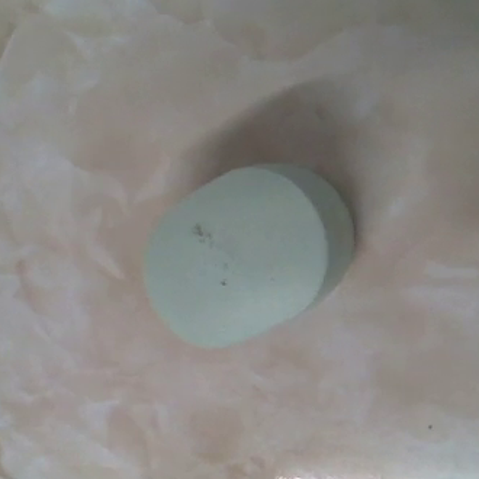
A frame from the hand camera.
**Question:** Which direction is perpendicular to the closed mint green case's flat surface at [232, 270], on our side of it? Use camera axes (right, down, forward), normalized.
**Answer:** x=-0.54, y=0.21, z=-0.81

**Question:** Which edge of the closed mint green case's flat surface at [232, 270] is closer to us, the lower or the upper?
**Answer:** upper

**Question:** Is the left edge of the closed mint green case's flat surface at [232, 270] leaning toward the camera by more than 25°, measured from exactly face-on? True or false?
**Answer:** false

